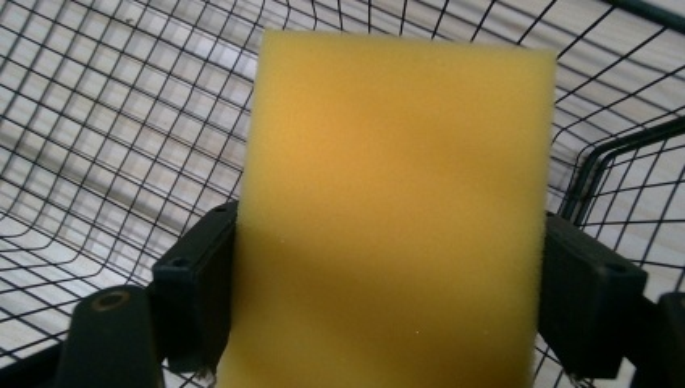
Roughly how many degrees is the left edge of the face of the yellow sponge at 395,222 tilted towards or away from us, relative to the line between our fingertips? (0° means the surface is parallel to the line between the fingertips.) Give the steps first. Normal (right, down, forward): x=-0.07, y=0.01, z=-1.00
Line between the fingertips: x=1.00, y=0.01, z=0.01
Result: Away from us by 4°.
